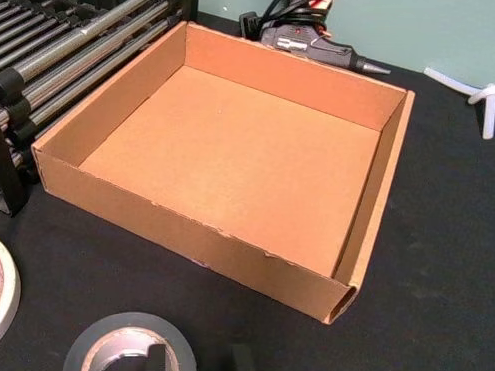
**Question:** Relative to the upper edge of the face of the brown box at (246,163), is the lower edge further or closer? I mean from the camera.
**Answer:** Closer

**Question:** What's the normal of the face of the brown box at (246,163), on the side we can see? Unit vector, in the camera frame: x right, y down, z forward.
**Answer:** [0.17, -0.71, -0.69]

